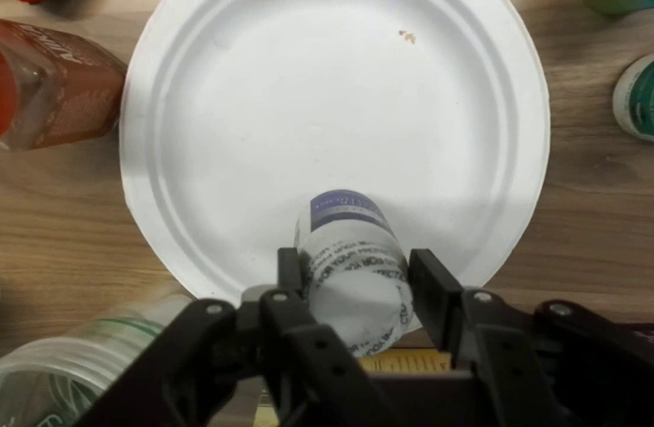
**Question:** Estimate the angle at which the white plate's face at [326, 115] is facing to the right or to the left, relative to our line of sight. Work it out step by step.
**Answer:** Normal (right, down, forward): (-0.04, 0.28, -0.96)
Result: To the left by 2°

